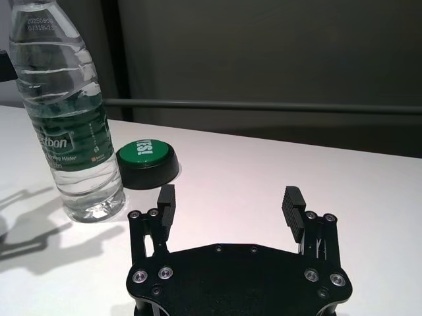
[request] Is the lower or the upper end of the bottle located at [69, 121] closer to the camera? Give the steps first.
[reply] Ends: lower [102, 219]; upper [27, 0]
Axis, upper to lower (right, down, forward): [0.05, 0.87, 0.49]
Result: the upper end
